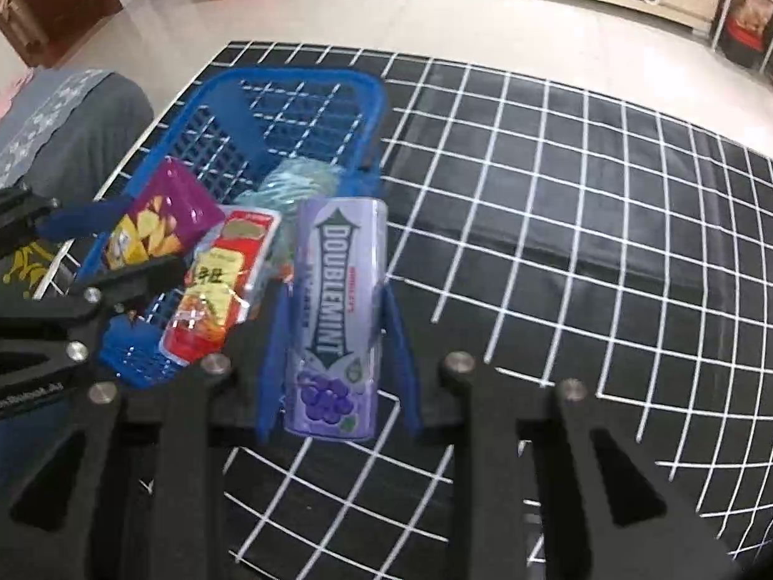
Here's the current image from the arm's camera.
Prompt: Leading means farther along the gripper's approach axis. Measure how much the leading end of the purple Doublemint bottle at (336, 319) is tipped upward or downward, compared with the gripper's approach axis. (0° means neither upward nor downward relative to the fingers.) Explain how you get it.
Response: Ends: upper (342, 196); lower (329, 441)
Axis, lower to upper (right, down, forward): x=0.04, y=-1.00, z=0.01
Fingers: x=-0.12, y=-0.49, z=0.86
Result: 60 degrees upward

